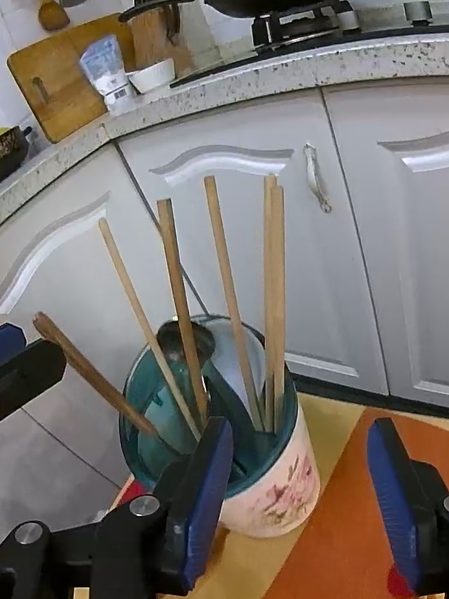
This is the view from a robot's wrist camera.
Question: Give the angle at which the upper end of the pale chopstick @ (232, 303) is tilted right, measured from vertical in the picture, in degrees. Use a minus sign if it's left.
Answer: -11

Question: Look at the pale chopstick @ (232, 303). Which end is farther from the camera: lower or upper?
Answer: lower

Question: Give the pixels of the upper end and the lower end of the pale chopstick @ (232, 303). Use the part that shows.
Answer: (208, 175) and (260, 431)

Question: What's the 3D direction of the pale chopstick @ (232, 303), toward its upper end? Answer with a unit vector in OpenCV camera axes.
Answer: (-0.19, -0.90, -0.40)

